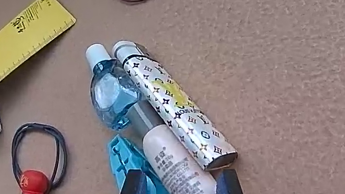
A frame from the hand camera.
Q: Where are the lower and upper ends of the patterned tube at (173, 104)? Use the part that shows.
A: (226, 167) and (121, 40)
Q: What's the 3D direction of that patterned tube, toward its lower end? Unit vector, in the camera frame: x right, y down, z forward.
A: [0.56, 0.67, -0.48]
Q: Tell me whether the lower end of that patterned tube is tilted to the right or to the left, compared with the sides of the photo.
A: right
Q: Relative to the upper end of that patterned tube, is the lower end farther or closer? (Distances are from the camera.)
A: closer
